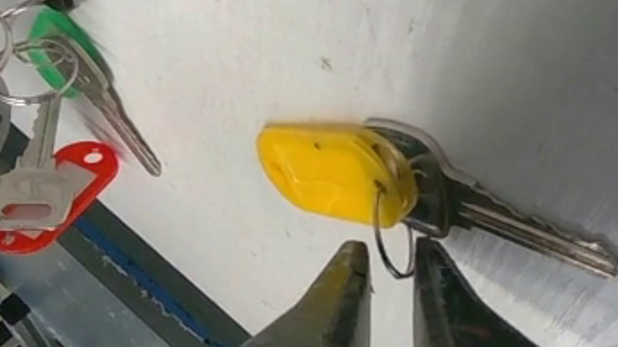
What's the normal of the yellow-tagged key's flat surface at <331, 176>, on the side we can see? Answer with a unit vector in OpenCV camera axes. (-0.75, 0.50, -0.43)
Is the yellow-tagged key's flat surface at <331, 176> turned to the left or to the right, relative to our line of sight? To the left
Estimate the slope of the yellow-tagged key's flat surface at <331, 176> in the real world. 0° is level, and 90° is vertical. 7 degrees
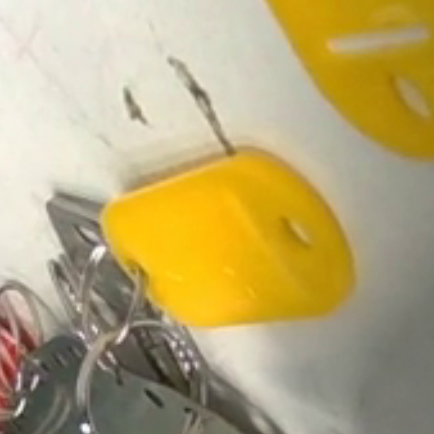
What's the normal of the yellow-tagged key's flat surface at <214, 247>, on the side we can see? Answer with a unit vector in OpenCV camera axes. (-0.63, 0.58, -0.51)
